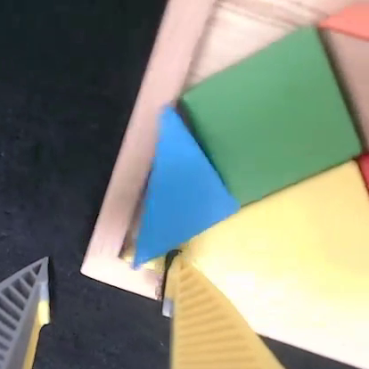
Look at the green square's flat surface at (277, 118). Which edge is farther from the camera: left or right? The right edge
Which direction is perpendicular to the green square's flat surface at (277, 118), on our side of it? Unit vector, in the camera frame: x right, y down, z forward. (0.12, 0.27, -0.96)
